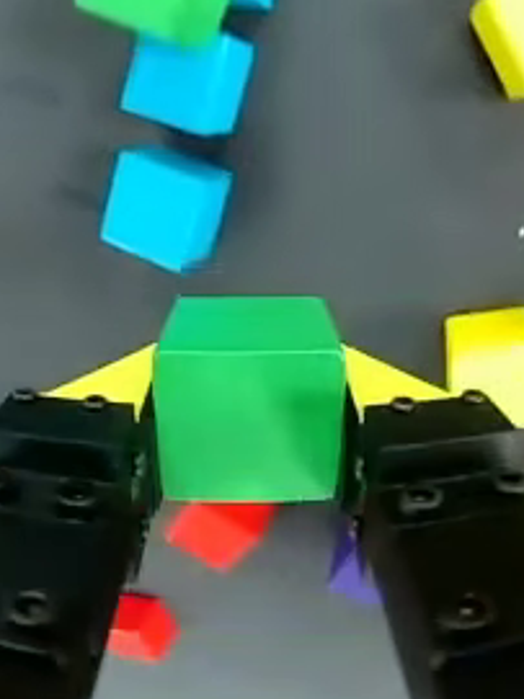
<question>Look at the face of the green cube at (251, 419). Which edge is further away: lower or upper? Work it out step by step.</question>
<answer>Normal (right, down, forward): x=-0.02, y=0.32, z=-0.95
Result: Lower</answer>
